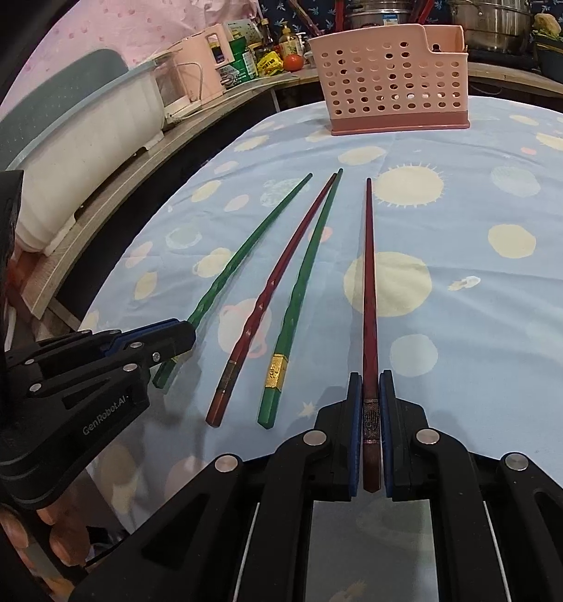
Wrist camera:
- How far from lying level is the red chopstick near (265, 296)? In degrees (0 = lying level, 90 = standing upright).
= 0°
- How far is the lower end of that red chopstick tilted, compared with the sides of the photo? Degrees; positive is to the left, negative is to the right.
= 26
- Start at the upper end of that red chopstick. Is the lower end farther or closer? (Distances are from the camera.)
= closer
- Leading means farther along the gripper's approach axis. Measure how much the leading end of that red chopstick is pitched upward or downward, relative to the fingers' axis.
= upward by 43°
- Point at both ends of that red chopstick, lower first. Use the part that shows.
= (211, 426) and (335, 173)
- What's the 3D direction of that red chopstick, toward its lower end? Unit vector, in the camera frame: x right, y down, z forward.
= [-0.38, 0.81, -0.45]
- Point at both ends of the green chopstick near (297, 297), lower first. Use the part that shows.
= (263, 428) and (341, 169)
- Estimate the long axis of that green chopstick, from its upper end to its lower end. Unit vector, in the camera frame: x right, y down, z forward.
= [-0.27, 0.80, -0.53]
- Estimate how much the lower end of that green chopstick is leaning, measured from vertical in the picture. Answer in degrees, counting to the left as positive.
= 17
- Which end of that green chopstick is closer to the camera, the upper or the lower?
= the lower end
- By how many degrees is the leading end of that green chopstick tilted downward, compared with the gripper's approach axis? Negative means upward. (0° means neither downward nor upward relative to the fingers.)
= -41
